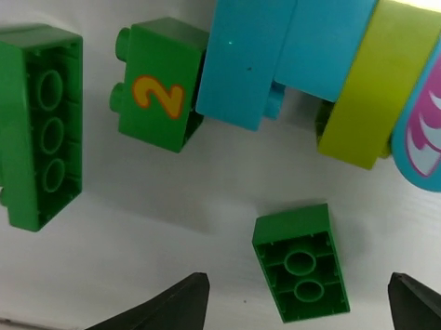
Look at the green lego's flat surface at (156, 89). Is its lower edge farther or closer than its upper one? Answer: farther
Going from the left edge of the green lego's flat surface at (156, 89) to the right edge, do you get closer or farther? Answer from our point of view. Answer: closer
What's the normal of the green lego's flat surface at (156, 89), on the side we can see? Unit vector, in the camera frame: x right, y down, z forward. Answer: (-0.22, 0.39, -0.90)
